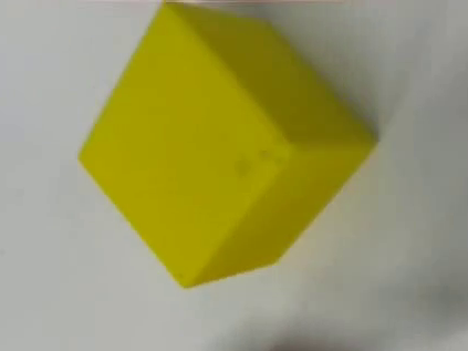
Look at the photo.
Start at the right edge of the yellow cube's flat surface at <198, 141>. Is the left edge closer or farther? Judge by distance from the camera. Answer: farther
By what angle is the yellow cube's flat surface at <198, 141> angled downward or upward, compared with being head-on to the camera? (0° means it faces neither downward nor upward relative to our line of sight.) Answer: 3 deg down
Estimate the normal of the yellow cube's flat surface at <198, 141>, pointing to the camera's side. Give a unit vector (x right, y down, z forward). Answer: x=-0.54, y=0.07, z=-0.84
